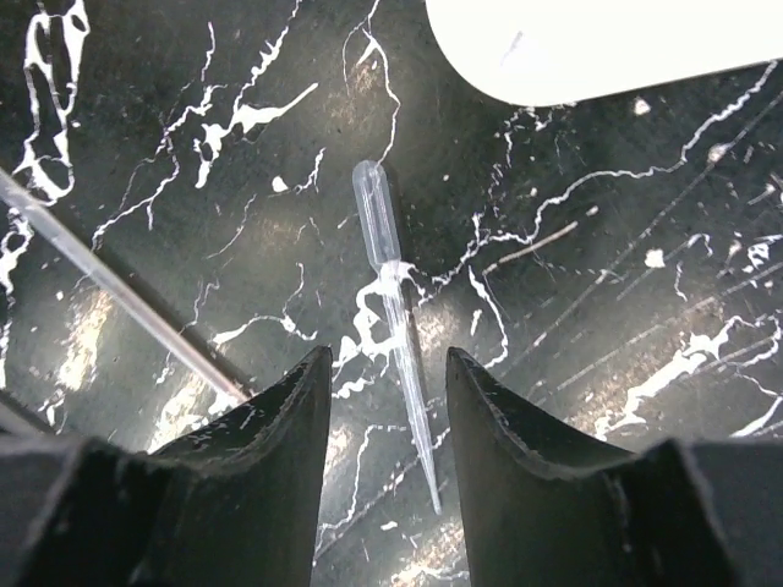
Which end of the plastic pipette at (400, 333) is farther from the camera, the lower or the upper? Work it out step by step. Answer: Ends: upper (366, 161); lower (437, 513)
Axis, lower to upper (right, down, forward): x=-0.19, y=-0.94, z=-0.28
Result: lower
